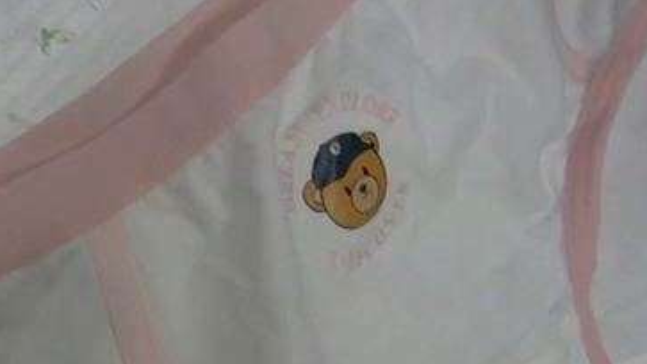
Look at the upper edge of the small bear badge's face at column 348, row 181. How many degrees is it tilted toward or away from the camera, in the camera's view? 9° away
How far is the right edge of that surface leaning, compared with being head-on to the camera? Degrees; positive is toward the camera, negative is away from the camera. -35
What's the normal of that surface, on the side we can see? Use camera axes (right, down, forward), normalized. (0.54, -0.13, -0.83)
